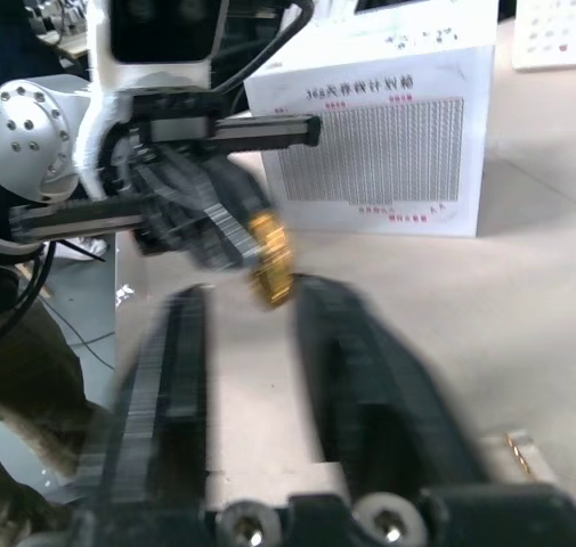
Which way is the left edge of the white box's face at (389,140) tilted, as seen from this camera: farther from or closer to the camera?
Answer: farther from the camera
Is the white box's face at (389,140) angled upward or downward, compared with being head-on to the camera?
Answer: downward
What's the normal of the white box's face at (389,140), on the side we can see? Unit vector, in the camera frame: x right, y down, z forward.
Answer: x=-0.43, y=0.56, z=-0.70
